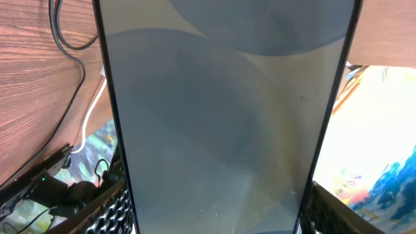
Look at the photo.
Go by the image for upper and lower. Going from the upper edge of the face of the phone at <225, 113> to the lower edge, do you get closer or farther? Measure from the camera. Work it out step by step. Normal (right, down, forward): (-0.04, 0.40, -0.92)
Result: farther
